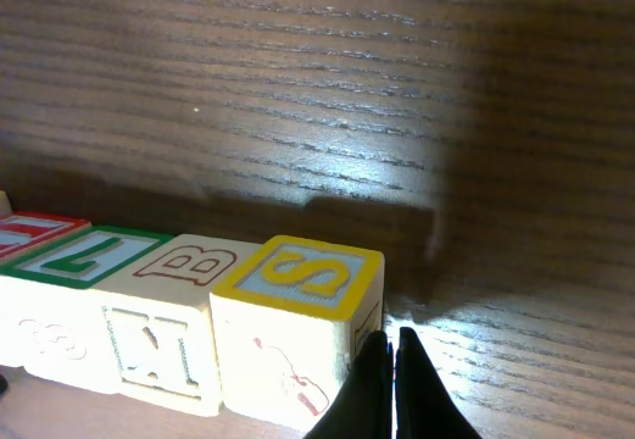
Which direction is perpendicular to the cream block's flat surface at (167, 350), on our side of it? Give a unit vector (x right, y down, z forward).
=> x=-0.35, y=0.35, z=-0.87
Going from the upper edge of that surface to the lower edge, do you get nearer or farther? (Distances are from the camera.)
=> Farther
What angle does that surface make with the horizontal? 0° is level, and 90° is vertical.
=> 3°
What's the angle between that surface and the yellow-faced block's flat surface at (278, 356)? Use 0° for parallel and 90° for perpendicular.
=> 3°
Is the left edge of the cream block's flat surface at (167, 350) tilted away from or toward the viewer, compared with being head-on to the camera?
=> Away
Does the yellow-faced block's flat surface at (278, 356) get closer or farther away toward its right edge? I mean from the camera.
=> Closer
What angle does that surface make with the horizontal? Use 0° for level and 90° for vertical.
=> 1°
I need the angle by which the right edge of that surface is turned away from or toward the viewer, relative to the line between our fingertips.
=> 13° toward
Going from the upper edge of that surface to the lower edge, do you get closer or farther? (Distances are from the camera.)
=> Farther
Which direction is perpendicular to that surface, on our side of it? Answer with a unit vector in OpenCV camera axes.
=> x=-0.39, y=0.35, z=-0.85
